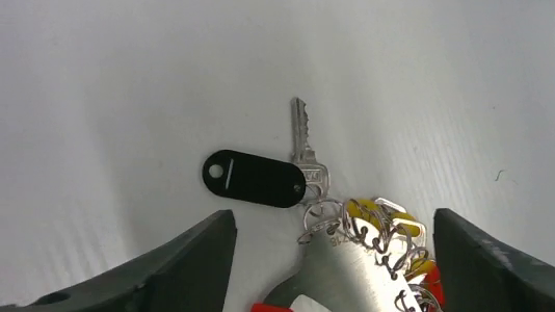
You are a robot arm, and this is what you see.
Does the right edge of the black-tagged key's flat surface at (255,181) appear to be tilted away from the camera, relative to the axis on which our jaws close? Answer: Yes.
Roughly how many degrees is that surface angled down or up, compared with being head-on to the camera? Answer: 1° up.
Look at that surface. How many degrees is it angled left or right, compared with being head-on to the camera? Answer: 8° right.
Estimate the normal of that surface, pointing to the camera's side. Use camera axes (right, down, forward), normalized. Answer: (0.18, -0.08, -0.98)
